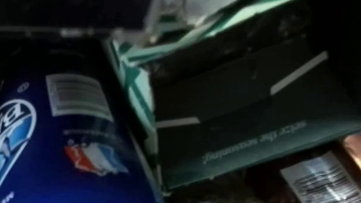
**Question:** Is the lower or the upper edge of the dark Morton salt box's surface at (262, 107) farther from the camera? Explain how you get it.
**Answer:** Normal (right, down, forward): [0.02, -0.36, -0.93]
Result: upper

